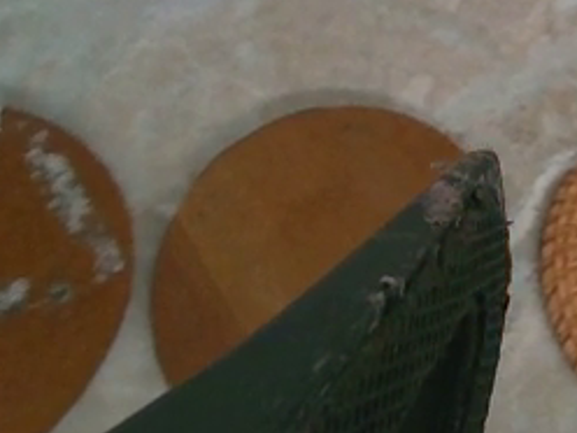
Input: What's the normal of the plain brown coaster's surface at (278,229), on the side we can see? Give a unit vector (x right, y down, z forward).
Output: [0.09, -0.22, -0.97]
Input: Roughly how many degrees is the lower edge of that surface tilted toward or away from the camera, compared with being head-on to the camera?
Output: 12 degrees toward
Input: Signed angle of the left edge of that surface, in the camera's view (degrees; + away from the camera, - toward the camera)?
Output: -5
